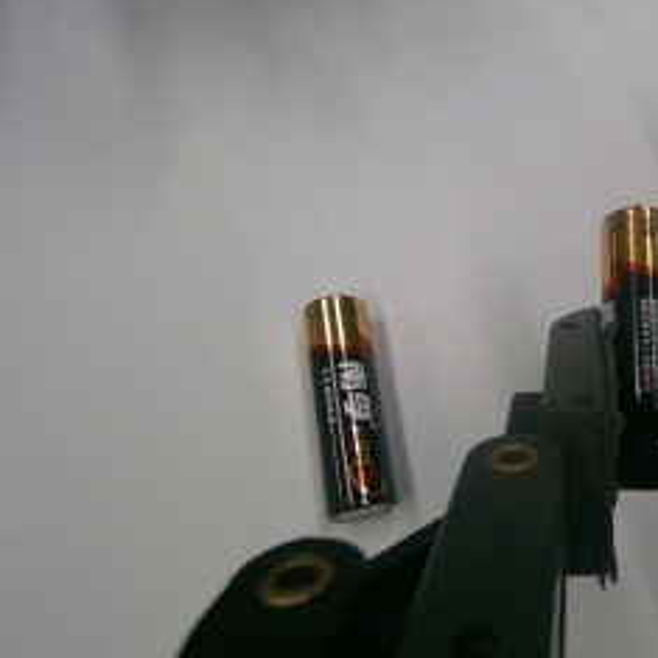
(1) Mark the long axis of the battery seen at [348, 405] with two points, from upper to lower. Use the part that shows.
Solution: [333, 295] and [363, 517]
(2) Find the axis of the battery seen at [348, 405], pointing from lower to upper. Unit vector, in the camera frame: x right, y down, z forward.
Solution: x=-0.11, y=-0.90, z=0.42
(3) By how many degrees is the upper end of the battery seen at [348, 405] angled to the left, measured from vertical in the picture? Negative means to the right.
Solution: 8
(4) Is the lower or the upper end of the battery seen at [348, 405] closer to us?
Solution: the lower end
